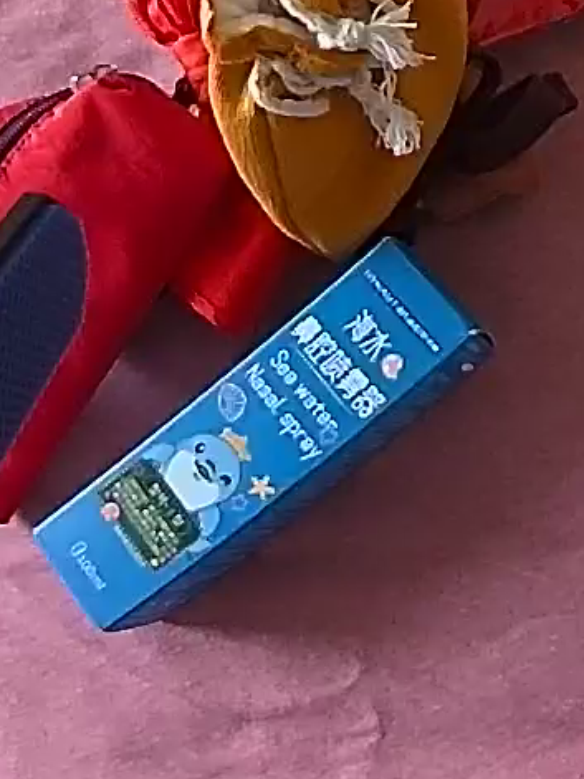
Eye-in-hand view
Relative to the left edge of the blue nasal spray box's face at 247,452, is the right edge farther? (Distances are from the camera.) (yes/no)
no
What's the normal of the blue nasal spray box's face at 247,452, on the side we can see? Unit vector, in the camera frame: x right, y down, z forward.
x=-0.32, y=-0.10, z=-0.94
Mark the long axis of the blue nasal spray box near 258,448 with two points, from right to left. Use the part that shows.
443,285 and 68,599
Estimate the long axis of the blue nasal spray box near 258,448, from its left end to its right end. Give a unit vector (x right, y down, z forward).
x=0.73, y=-0.66, z=-0.18
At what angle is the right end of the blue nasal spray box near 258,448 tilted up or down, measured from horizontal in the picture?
40° up
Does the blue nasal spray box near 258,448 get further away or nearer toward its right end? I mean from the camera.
nearer
